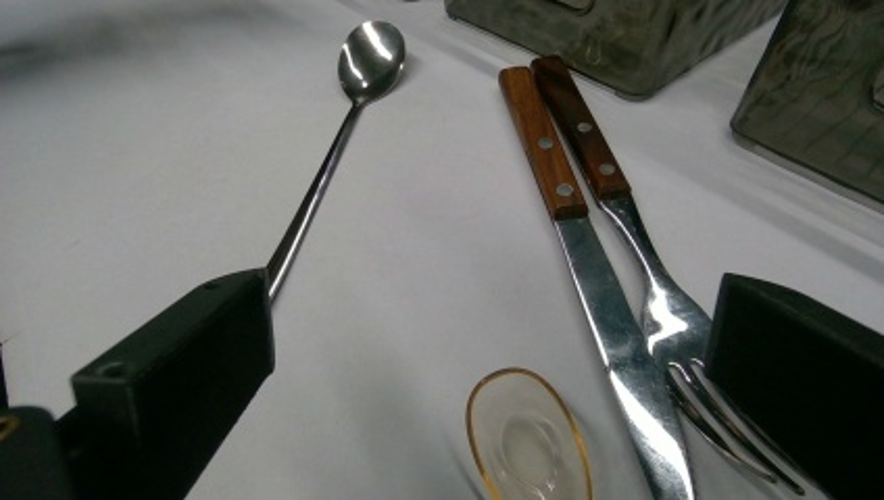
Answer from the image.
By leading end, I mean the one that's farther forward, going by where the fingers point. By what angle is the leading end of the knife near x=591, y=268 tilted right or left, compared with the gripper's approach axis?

10° left.

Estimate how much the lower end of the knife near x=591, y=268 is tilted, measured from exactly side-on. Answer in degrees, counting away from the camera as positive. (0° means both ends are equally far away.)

-36

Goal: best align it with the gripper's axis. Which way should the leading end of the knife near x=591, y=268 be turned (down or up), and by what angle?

Turn it 36° down.

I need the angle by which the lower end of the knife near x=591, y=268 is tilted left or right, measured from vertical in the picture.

22° right.

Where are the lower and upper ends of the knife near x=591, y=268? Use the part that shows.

x=683, y=499 and x=510, y=67

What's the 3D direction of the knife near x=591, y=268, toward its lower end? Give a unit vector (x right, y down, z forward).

(0.14, 0.80, -0.58)

